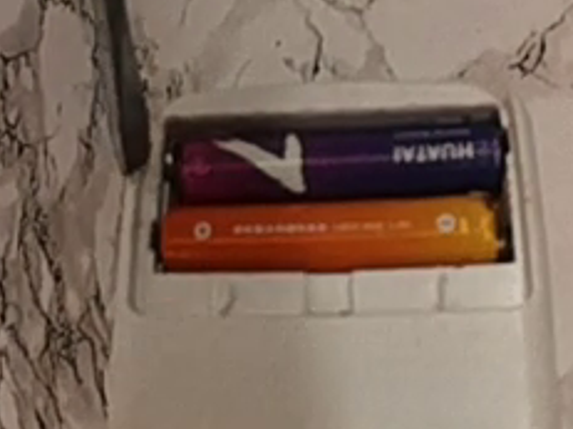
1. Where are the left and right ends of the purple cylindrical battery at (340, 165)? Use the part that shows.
(174, 172) and (505, 156)
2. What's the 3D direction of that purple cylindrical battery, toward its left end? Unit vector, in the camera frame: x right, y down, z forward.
x=-0.99, y=0.04, z=0.12
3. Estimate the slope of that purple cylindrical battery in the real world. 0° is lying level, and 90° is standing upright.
16°
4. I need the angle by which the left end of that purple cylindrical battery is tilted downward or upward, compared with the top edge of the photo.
3° down
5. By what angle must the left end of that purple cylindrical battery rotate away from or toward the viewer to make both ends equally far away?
turn it 3° toward the viewer
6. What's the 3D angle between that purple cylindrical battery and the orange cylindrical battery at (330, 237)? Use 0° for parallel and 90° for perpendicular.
2°
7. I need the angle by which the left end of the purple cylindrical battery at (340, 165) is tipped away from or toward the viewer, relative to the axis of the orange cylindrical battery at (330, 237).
2° toward
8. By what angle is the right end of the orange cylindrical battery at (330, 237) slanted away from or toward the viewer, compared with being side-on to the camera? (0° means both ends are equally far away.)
6° toward
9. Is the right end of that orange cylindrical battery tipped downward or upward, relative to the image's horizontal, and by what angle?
2° up
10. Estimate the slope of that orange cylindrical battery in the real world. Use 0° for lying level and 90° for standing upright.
14°
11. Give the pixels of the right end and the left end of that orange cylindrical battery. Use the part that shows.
(499, 230) and (162, 240)
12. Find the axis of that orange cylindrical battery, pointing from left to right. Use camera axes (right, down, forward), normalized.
x=0.99, y=-0.03, z=-0.15
